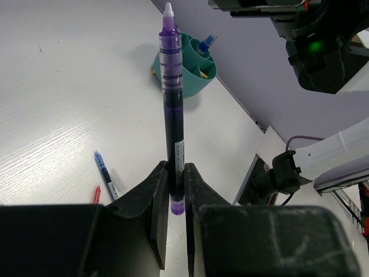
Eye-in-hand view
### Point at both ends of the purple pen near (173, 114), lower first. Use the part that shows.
(177, 215) and (168, 2)

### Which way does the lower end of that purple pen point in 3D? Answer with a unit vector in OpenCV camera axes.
x=0.01, y=0.85, z=0.53

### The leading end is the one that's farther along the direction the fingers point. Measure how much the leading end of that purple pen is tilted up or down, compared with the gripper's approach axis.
Up by 72 degrees

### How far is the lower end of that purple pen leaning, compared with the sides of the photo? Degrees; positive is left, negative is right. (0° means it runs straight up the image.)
-2

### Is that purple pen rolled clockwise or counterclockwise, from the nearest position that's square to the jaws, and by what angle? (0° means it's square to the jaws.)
0 degrees

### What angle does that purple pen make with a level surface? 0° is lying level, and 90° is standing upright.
48 degrees

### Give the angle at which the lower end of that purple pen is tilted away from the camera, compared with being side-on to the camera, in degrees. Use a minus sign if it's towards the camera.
32

